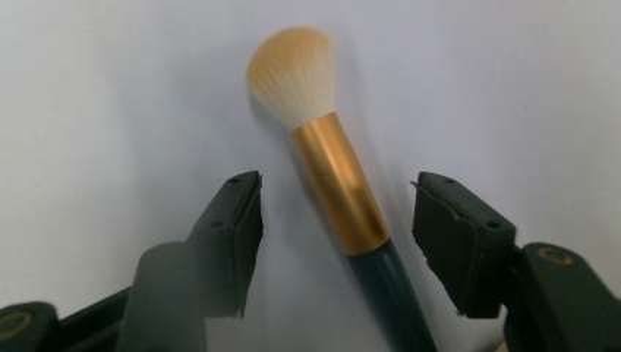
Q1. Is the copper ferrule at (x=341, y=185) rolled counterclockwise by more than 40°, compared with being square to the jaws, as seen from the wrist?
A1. no

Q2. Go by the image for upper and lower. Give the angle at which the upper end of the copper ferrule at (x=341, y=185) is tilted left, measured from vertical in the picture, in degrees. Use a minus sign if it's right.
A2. 26

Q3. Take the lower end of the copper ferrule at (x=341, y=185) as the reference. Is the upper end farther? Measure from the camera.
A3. no

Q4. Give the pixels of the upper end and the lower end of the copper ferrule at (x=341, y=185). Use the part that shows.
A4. (x=310, y=122) and (x=372, y=250)

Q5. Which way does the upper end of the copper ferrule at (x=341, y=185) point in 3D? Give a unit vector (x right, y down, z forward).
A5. [-0.44, -0.89, -0.13]

